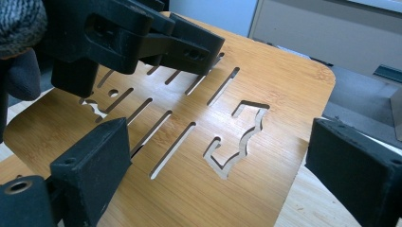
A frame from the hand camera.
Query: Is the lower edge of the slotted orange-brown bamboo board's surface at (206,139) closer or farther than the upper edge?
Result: closer
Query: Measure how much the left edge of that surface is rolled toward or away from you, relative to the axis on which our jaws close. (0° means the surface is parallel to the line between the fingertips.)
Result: 6° away
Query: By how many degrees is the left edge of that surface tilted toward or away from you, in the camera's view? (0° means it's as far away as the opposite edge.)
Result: 4° away
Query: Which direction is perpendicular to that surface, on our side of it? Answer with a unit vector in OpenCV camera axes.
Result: (-0.09, -0.51, -0.85)
